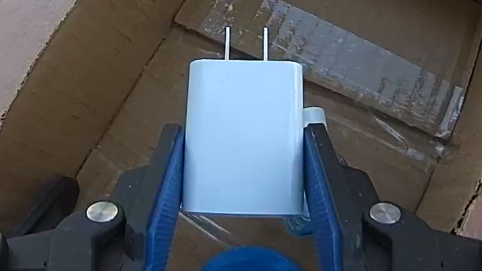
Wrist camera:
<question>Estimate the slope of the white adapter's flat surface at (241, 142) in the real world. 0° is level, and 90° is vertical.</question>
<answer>11 degrees</answer>
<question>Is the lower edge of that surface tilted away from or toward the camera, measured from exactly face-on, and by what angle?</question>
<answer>toward the camera by 7 degrees</answer>
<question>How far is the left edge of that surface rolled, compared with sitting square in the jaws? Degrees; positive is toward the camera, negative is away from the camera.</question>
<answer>-1</answer>
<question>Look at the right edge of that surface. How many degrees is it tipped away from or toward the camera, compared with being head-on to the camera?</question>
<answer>toward the camera by 1 degree</answer>
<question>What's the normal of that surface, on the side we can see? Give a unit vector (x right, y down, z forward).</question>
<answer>x=-0.02, y=-0.15, z=-0.99</answer>
